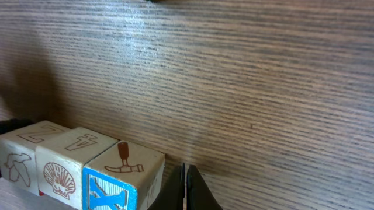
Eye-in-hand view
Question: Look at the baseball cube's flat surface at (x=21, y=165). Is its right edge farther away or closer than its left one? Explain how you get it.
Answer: Normal (right, down, forward): (-0.33, 0.23, -0.92)
Result: closer

